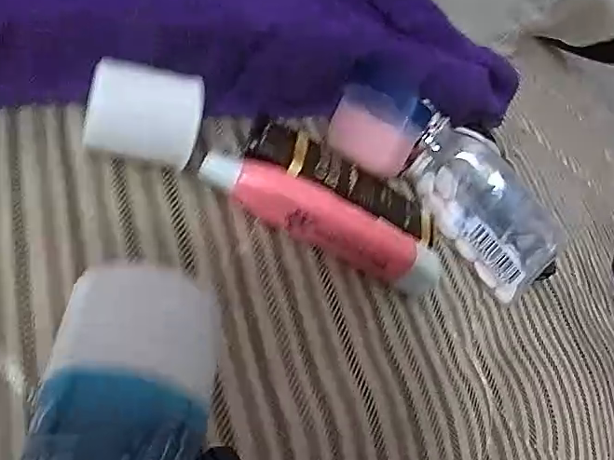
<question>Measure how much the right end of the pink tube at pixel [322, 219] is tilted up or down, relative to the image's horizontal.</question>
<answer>28° down.</answer>
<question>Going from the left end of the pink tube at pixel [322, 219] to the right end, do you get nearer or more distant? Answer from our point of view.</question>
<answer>More distant.</answer>
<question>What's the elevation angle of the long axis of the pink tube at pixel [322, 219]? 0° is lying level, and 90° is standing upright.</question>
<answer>0°.</answer>
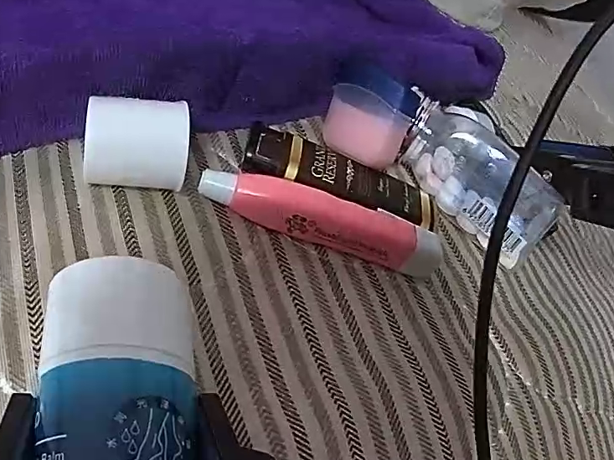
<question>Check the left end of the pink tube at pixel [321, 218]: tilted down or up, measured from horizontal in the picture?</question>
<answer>Up.</answer>
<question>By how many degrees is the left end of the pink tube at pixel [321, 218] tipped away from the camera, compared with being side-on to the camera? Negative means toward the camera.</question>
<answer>-16</answer>
